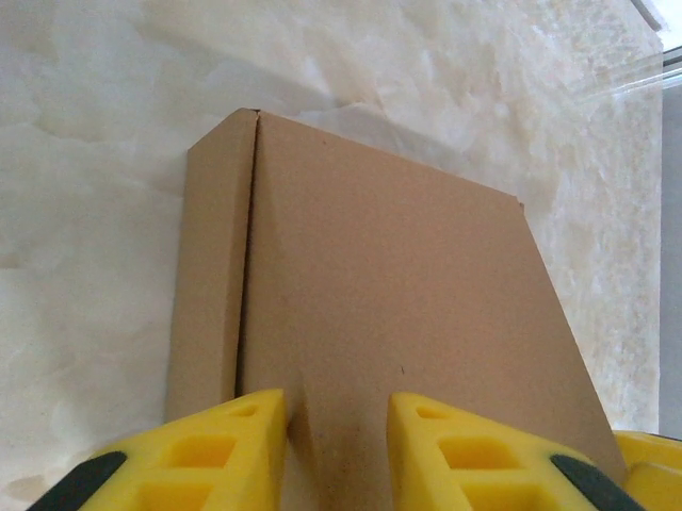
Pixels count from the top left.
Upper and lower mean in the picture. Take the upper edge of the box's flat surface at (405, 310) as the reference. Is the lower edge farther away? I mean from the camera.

No

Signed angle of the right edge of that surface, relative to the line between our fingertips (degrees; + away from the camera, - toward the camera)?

36

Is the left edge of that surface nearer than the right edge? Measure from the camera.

Yes

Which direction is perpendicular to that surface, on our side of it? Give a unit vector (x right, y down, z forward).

(0.60, -0.39, -0.70)

